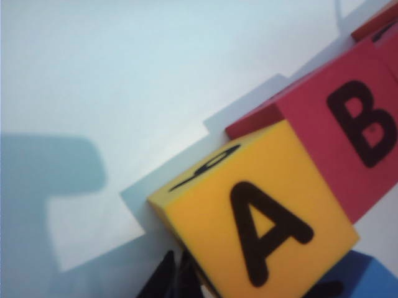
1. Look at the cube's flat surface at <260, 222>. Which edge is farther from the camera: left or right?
the right edge
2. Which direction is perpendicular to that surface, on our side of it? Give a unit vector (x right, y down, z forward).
[0.23, -0.14, -0.96]
